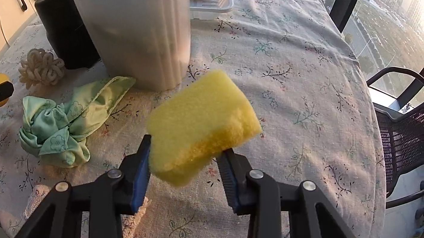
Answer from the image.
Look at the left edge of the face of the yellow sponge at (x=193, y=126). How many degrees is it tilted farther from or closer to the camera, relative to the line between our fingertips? 23° farther
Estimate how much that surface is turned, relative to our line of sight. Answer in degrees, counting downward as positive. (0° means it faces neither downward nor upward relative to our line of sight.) -27
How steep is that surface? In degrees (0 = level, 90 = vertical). 20°
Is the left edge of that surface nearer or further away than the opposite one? further away
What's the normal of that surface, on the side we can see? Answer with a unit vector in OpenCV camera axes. (-0.26, -0.46, -0.85)
